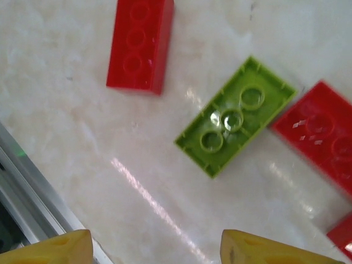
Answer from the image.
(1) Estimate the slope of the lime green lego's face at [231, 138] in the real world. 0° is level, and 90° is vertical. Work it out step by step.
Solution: Normal (right, down, forward): (-0.23, 0.00, -0.97)
Up: (-0.25, -0.04, -0.97)
Result: 3°.
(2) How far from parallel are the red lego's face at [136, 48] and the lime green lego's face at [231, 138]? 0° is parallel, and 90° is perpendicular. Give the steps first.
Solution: Normal (right, down, forward): (-0.20, -0.03, -0.98)
Other normal: (-0.23, 0.00, -0.97)
Result: 3°.
